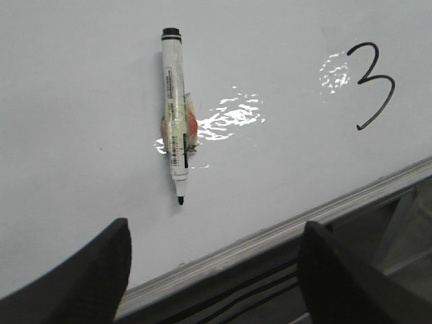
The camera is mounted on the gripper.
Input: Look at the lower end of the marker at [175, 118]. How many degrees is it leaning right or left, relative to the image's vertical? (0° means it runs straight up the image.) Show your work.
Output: Ends: lower [180, 204]; upper [170, 27]
Result: right by 4°
